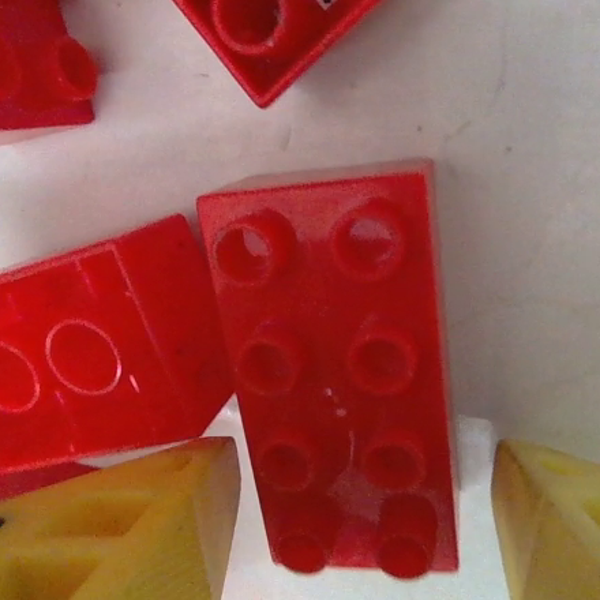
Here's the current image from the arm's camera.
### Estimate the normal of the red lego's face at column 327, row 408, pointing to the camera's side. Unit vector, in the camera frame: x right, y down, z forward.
(-0.24, 0.33, -0.91)

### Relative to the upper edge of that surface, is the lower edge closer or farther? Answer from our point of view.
farther

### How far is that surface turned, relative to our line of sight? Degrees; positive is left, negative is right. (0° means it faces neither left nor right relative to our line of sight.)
13

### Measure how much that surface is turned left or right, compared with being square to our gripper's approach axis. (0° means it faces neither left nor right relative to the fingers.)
left by 8°

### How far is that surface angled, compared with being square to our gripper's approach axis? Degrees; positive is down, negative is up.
-10

